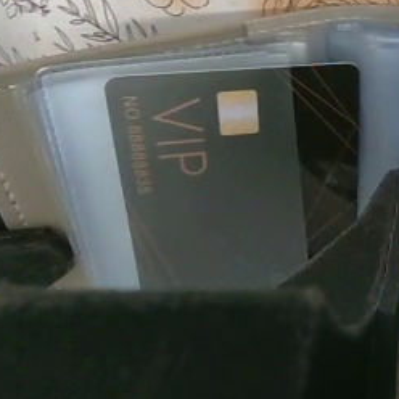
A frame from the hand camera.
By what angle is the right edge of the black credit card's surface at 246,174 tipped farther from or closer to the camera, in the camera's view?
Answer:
Closer to the camera by 6 deg.
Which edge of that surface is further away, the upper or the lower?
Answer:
The lower edge.
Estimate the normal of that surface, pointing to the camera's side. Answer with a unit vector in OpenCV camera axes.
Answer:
(-0.14, 0.54, -0.83)
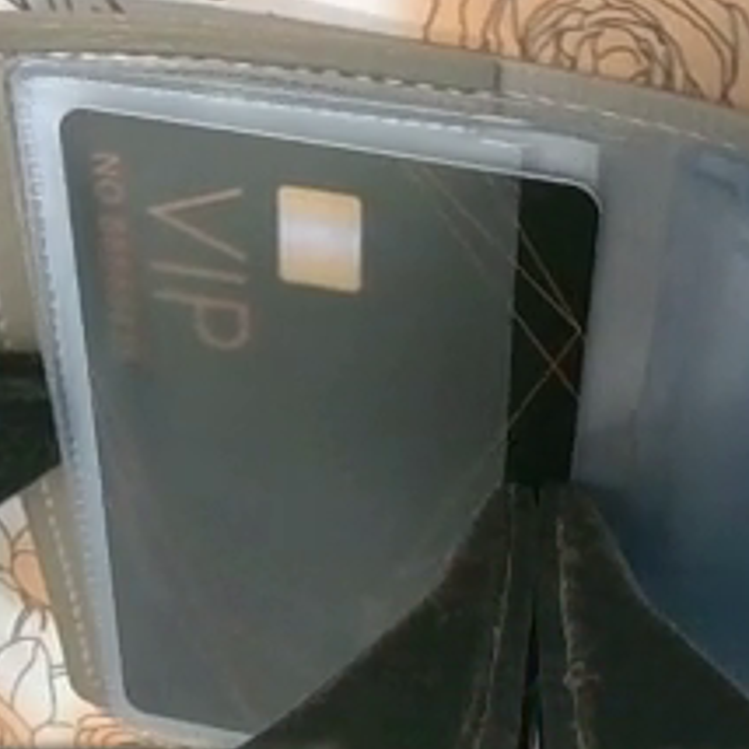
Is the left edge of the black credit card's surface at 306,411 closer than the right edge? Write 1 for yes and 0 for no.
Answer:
0
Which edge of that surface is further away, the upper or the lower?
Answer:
The lower edge.
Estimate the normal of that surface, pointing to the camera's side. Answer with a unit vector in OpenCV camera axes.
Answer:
(-0.28, 0.53, -0.80)
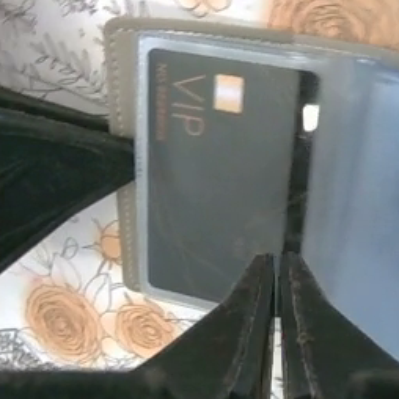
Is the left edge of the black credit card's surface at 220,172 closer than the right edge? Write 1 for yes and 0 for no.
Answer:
0
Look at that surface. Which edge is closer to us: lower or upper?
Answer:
The upper edge.
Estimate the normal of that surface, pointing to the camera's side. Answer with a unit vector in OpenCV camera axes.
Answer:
(-0.40, 0.36, -0.85)
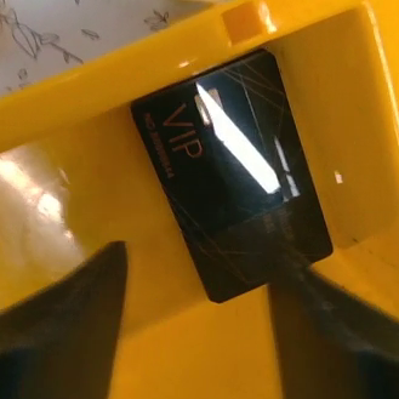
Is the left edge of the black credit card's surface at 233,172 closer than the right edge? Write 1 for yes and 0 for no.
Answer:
1
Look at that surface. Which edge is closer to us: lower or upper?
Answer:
The upper edge.
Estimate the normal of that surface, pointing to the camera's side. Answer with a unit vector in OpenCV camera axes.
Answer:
(0.15, 0.32, -0.94)
